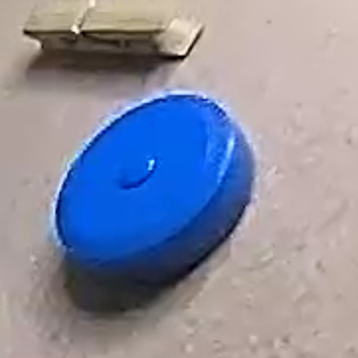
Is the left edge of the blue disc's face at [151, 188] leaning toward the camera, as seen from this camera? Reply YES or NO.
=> NO
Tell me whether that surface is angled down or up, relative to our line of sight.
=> Up
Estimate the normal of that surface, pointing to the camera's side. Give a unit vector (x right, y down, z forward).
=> [-0.50, -0.57, -0.65]
